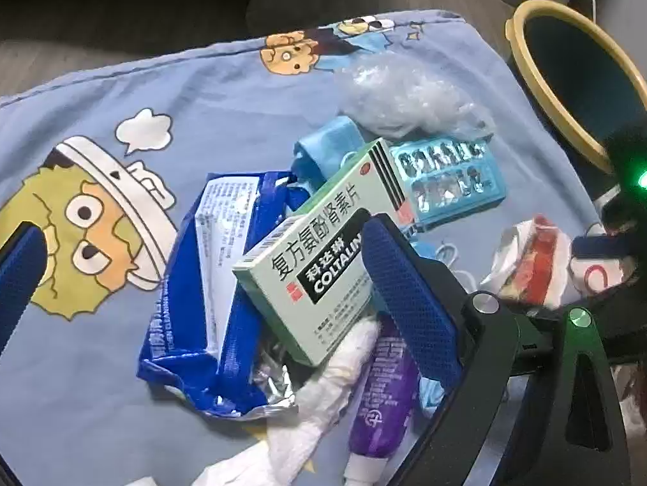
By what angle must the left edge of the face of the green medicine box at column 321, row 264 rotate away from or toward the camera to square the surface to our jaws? turn it away from the camera by 24°
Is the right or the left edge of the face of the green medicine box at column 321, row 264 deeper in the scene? right
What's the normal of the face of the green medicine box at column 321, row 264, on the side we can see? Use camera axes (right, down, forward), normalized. [0.66, -0.04, -0.75]
